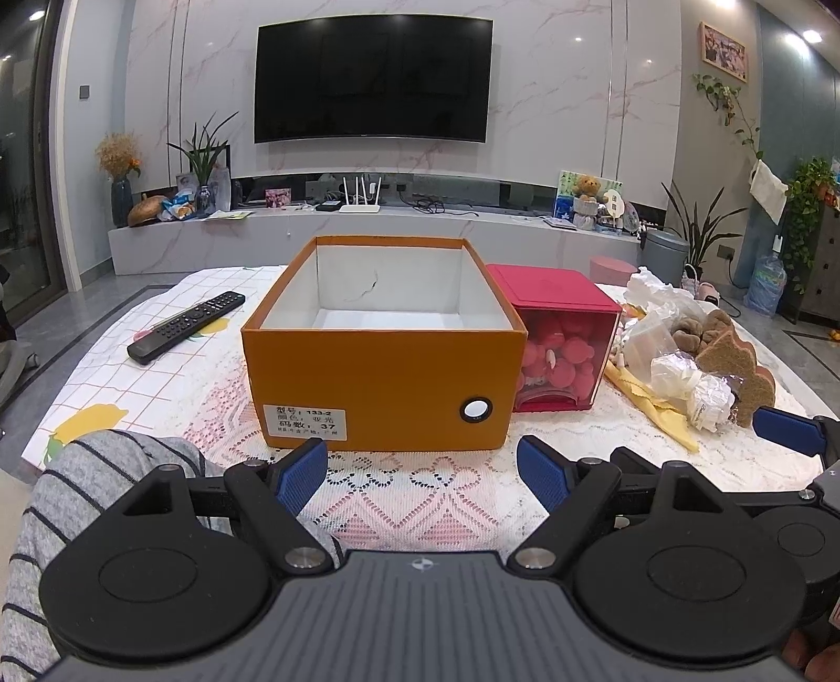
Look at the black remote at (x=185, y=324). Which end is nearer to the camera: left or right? left
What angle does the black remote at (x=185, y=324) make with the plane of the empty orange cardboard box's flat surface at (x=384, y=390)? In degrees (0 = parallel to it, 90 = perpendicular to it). 67°
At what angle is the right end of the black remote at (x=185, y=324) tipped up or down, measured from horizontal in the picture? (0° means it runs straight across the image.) up by 30°
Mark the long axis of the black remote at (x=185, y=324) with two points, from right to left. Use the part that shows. (x=243, y=293) and (x=130, y=358)
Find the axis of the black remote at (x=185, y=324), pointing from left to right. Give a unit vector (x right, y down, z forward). (0.32, -0.42, 0.85)
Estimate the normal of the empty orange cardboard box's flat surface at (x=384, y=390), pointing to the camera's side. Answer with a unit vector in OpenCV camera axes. (0.08, 0.48, -0.87)
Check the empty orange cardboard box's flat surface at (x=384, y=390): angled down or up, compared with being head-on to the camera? down
